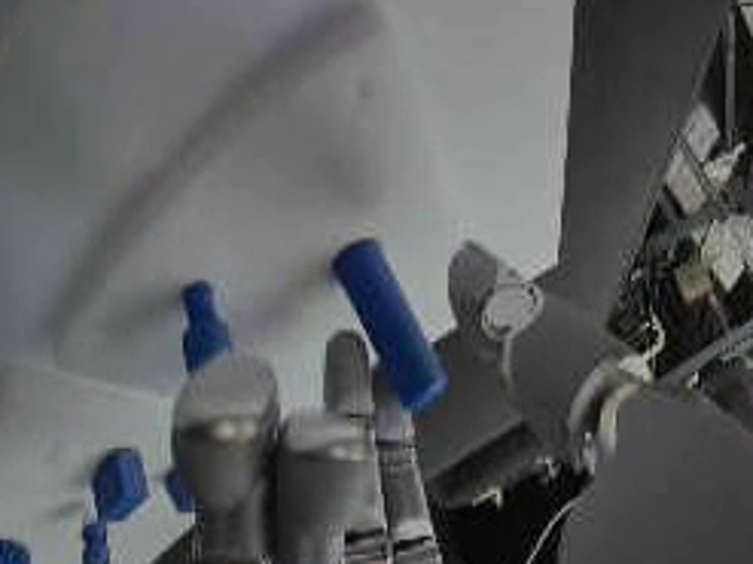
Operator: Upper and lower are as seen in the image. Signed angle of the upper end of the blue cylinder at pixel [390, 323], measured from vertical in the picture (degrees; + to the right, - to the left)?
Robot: -26
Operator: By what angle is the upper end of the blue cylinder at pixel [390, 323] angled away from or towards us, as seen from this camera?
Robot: 28° away
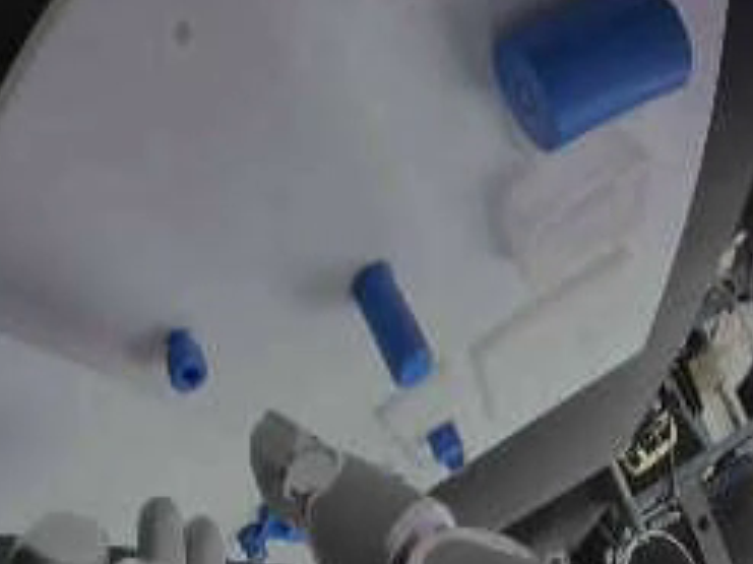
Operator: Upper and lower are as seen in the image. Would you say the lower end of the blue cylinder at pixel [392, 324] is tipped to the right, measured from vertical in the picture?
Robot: Yes
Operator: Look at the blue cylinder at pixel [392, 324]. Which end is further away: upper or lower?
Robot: Upper
